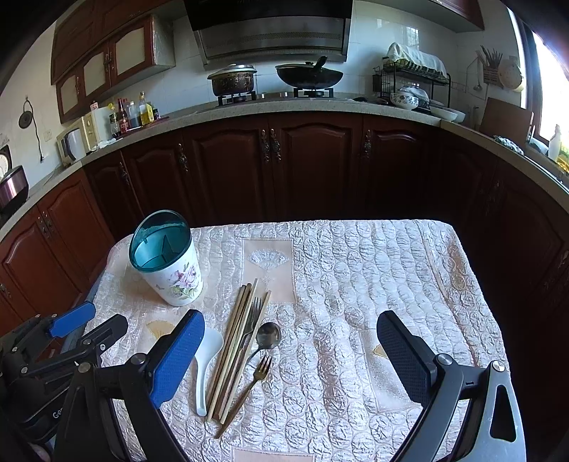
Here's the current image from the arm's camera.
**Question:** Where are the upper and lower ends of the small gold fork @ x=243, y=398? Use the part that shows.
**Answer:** x=270, y=356 and x=215, y=438

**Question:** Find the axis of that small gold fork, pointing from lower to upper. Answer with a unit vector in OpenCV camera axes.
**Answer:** x=0.46, y=-0.51, z=0.72

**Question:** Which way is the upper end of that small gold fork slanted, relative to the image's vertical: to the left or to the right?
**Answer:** right

